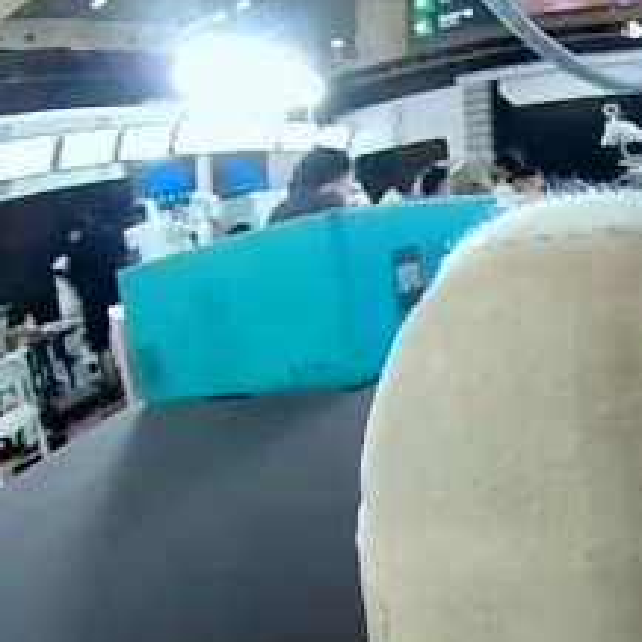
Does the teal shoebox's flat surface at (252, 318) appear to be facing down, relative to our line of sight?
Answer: yes
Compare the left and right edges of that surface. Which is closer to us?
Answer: the right edge
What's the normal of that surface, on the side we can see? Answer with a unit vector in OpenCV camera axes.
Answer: [-0.56, 0.24, -0.80]
